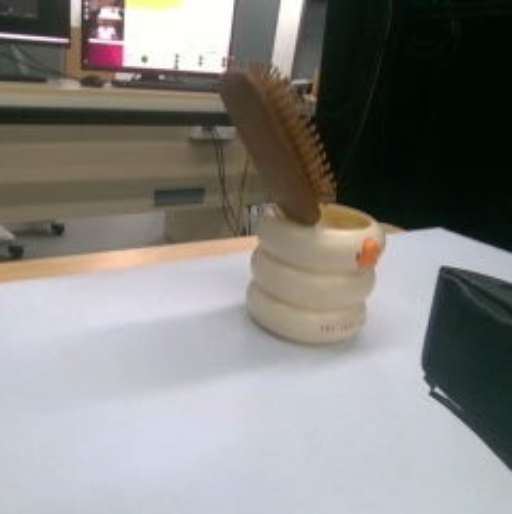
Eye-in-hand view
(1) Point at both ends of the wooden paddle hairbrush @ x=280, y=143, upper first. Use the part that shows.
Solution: x=243, y=62 and x=316, y=222
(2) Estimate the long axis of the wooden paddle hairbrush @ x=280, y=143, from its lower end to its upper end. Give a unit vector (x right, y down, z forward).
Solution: [-0.41, -0.81, -0.42]
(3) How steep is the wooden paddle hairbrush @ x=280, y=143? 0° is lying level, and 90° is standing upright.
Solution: 57 degrees.
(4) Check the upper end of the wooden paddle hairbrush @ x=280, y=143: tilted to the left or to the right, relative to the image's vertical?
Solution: Left.
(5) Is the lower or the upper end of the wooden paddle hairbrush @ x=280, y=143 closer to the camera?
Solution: Upper.
